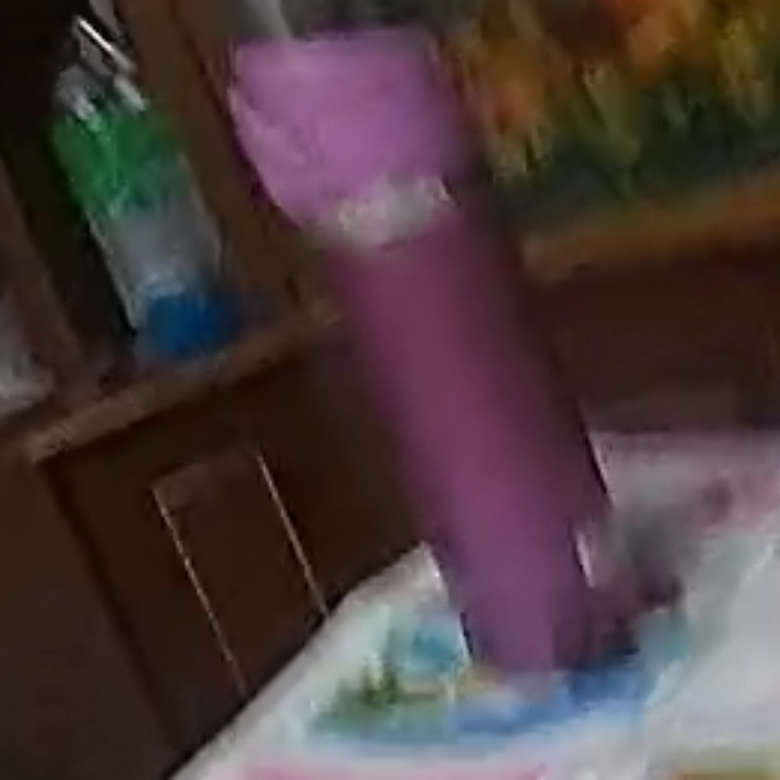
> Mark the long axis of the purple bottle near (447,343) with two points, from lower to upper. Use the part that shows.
(571,673) and (319,18)
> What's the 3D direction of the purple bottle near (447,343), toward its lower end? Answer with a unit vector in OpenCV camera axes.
(0.36, 0.91, 0.21)
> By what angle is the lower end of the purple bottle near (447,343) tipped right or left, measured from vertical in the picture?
Right by 21°.
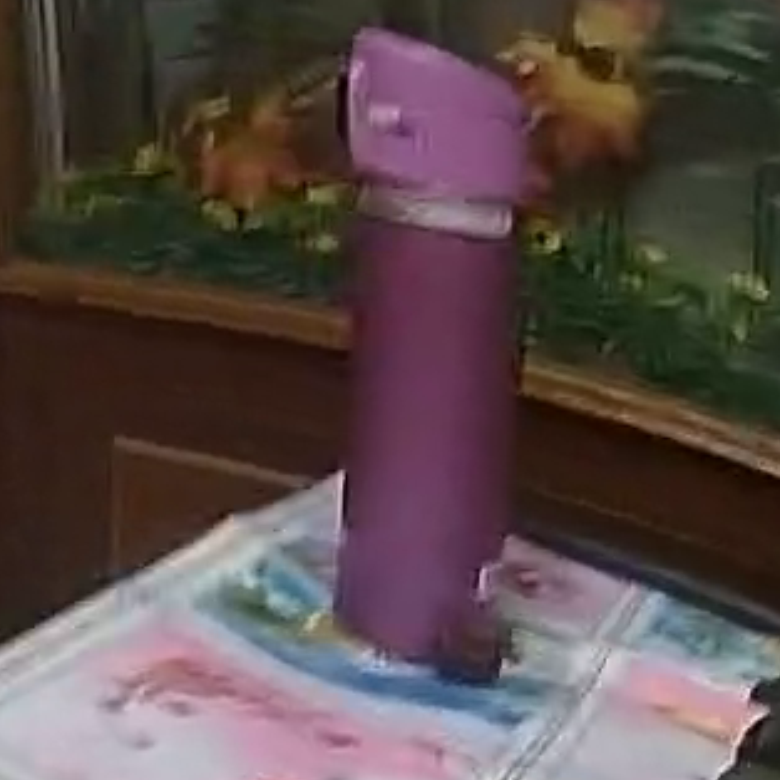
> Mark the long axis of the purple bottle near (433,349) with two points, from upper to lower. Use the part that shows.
(431,35) and (408,666)
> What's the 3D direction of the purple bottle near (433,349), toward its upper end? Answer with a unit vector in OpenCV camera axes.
(0.11, -0.98, -0.19)
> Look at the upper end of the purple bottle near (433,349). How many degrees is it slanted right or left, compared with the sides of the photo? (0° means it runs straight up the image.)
Right by 2°.
